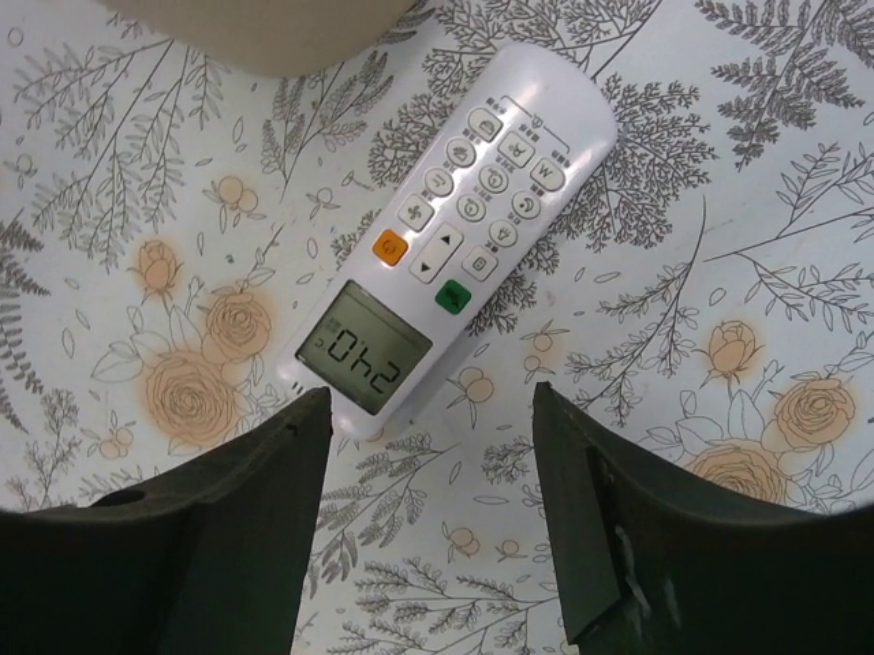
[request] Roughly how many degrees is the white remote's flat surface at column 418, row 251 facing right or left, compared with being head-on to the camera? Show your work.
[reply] Normal (right, down, forward): [-0.12, 0.24, -0.96]
Result: left by 9°
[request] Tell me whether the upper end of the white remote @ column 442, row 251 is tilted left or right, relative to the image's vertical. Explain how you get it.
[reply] Ends: upper column 582, row 73; lower column 314, row 415
Result: right
